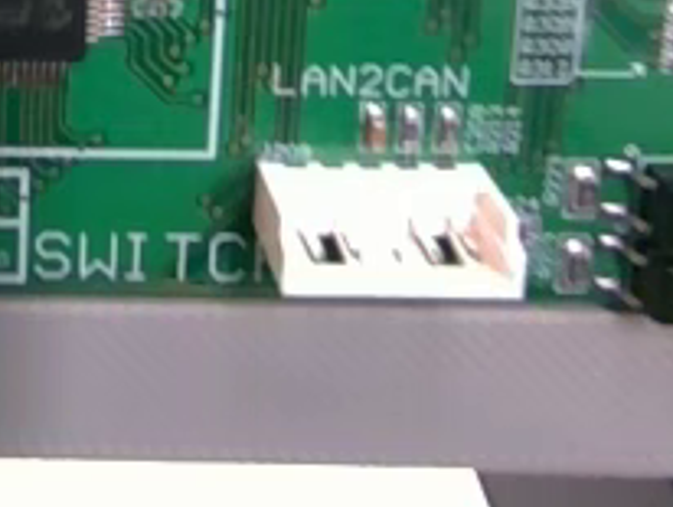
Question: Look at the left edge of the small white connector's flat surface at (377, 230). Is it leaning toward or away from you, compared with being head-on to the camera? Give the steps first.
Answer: Normal (right, down, forward): [0.25, -0.47, -0.85]
Result: Toward me.

